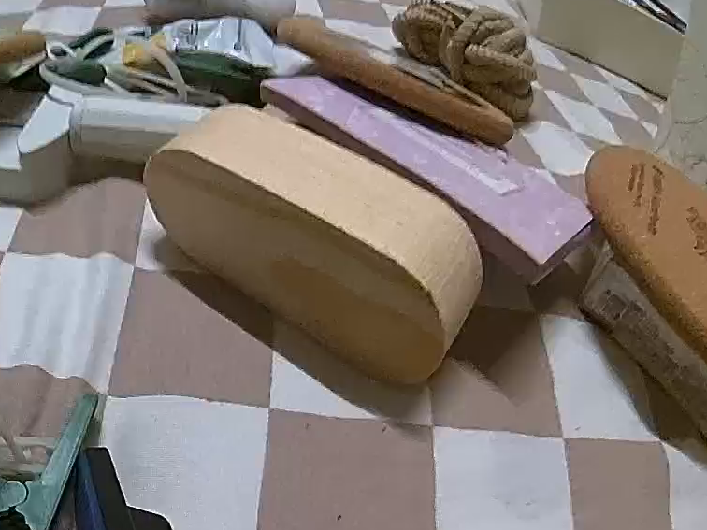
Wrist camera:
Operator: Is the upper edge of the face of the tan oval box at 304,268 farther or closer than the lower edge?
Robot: Closer.
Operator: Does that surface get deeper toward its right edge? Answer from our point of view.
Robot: Nope.
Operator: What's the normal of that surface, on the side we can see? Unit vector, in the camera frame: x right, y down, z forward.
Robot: (-0.46, 0.50, -0.73)
